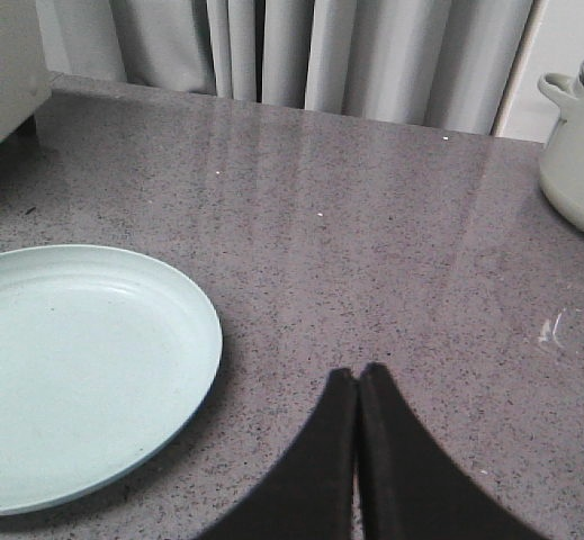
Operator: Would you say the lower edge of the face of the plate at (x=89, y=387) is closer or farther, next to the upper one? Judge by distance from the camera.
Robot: Closer.
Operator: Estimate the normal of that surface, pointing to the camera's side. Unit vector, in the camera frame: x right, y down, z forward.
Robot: (0.06, -0.78, -0.62)
